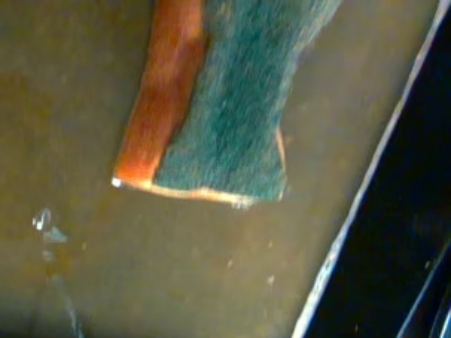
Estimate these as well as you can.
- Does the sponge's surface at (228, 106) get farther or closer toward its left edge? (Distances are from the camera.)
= closer
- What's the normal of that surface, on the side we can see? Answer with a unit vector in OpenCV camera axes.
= x=0.37, y=0.16, z=-0.92
